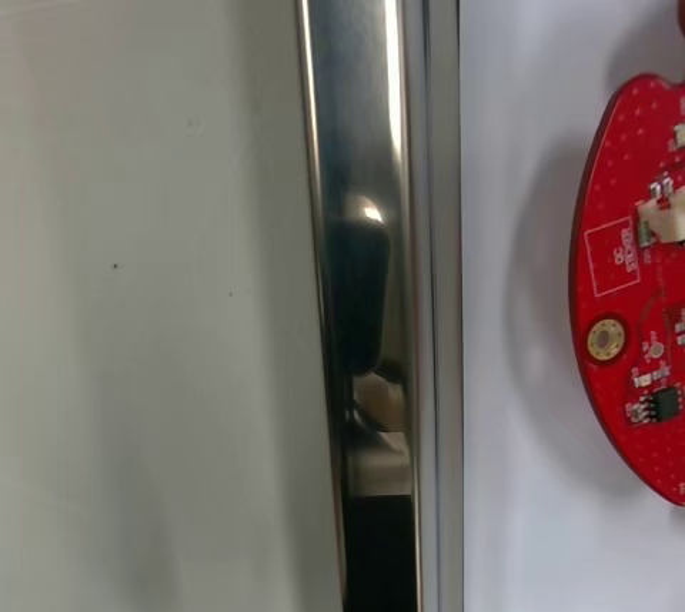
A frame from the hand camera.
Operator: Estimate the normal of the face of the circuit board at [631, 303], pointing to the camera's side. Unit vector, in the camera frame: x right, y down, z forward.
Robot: (0.16, 0.04, -0.99)
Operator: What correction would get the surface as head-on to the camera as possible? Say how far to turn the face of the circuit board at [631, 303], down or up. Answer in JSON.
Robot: {"turn": "up", "degrees": 5}
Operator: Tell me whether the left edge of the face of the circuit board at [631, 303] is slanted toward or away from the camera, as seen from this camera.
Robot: Toward.
